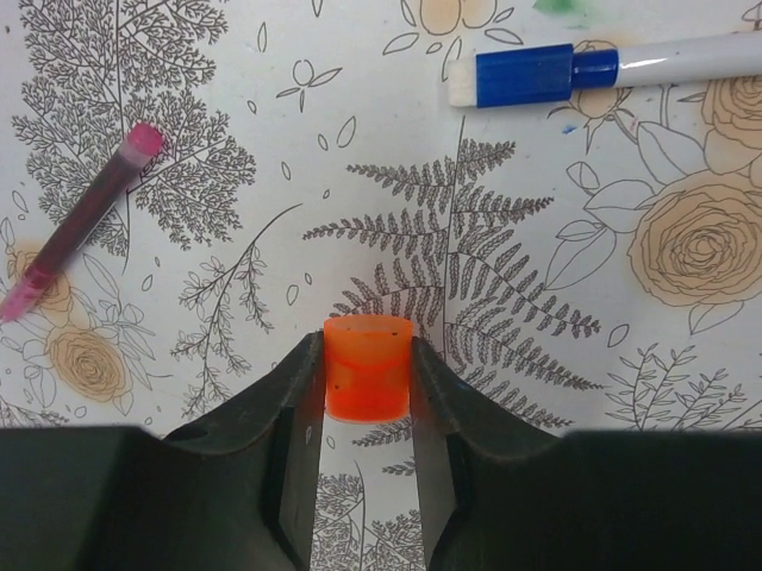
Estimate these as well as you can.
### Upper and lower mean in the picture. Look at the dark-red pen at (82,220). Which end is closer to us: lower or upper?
The upper end.

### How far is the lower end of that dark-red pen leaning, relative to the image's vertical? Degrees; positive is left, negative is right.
38

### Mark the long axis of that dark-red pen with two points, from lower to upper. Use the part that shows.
(2,322) and (155,128)

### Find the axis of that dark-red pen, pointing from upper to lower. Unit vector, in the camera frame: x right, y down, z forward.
x=-0.74, y=0.54, z=0.40

